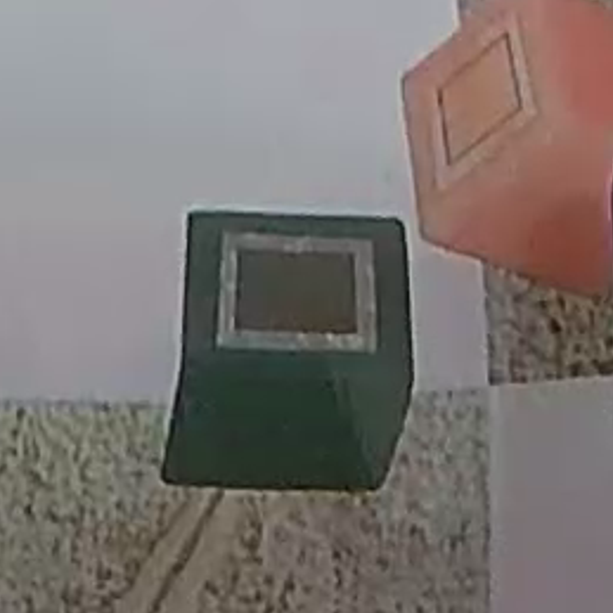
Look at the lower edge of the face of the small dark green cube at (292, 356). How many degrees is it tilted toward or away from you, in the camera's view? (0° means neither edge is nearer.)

5° toward.

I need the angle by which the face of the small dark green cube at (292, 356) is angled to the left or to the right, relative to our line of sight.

7° right.

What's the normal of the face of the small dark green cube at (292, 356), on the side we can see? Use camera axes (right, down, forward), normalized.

(0.13, -0.11, -0.98)

